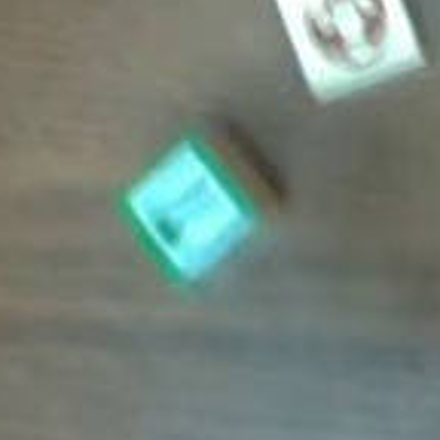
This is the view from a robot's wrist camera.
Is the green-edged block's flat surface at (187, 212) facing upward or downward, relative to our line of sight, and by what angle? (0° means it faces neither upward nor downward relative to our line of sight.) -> 7° down
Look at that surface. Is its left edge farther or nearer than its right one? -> Farther
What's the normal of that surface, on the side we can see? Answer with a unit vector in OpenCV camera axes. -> [-0.25, 0.12, -0.96]
